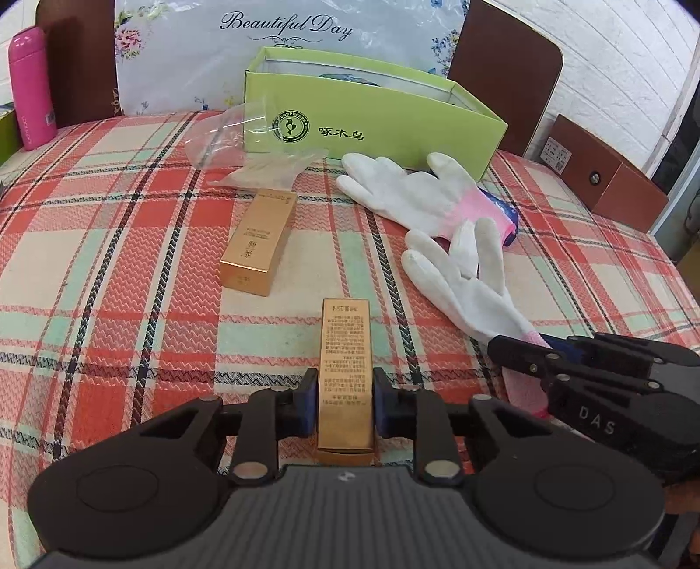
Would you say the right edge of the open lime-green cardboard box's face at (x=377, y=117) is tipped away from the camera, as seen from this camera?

yep

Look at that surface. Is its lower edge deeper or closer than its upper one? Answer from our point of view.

deeper

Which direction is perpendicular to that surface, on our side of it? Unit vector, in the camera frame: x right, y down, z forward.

(0.11, 0.79, -0.60)

